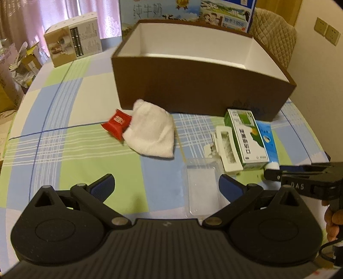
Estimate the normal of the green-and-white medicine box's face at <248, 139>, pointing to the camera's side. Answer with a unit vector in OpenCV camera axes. x=0.05, y=-0.56, z=-0.83
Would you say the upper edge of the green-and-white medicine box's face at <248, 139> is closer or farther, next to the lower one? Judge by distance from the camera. farther
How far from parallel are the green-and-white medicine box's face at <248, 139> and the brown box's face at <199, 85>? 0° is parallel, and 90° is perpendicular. 89 deg
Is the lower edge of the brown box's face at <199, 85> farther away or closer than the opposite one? farther away
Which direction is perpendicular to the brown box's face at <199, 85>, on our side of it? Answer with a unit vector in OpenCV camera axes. x=-0.03, y=0.84, z=-0.54
